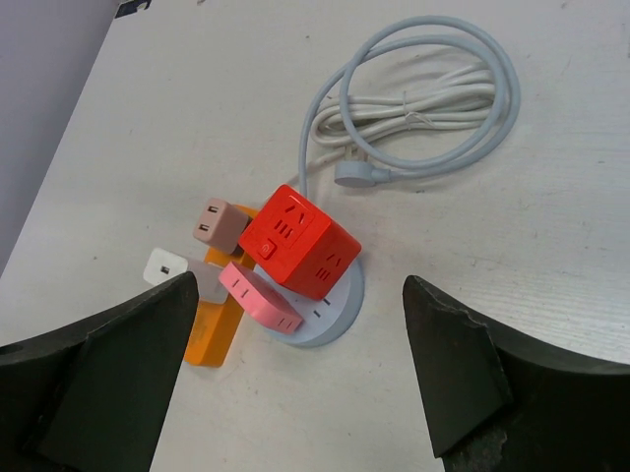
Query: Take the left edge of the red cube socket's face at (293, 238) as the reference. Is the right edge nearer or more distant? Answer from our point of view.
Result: Nearer.
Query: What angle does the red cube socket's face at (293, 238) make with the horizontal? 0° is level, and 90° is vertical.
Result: 2 degrees.
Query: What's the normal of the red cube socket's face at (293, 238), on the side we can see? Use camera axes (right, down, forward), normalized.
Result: [-0.46, -0.35, -0.82]
